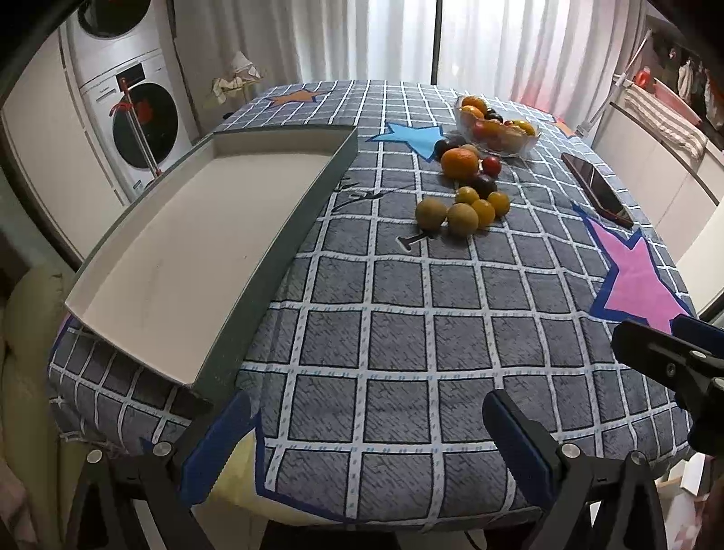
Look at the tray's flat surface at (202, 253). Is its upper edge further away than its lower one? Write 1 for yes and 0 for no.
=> 1
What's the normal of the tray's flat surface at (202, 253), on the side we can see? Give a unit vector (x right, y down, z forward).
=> (0.00, -0.63, -0.78)
